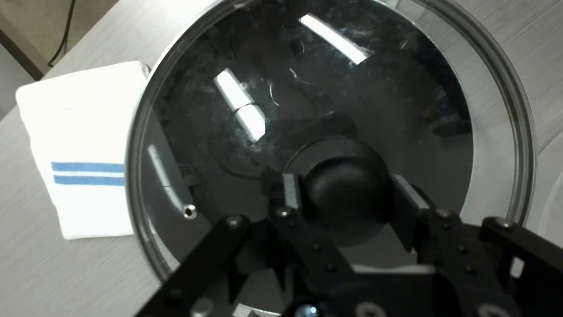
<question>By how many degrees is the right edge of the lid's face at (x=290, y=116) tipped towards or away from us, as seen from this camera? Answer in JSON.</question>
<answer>{"direction": "away", "degrees": 1}</answer>
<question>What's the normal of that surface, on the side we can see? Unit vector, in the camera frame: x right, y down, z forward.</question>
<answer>x=-0.01, y=0.11, z=-0.99</answer>
